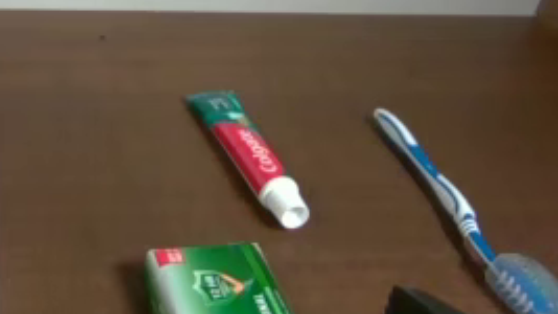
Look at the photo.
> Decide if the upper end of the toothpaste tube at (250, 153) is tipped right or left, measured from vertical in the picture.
Left.
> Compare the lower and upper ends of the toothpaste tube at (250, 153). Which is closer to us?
Lower.
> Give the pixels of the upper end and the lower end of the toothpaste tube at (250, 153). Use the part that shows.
(203, 85) and (300, 225)
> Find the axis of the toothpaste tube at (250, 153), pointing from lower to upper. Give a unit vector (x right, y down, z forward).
x=-0.38, y=-0.54, z=0.76
